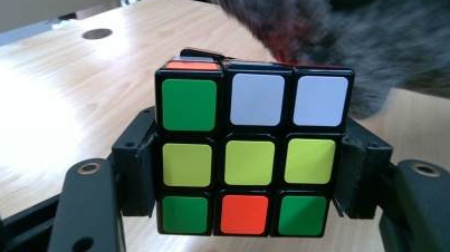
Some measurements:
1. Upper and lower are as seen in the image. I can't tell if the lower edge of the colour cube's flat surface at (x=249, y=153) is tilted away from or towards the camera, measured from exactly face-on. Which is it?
Away from the camera
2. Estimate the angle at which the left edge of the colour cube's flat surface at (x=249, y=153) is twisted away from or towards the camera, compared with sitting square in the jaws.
Away from the camera by 2 deg
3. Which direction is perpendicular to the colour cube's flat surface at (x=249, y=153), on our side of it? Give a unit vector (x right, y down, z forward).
x=0.02, y=0.26, z=-0.96
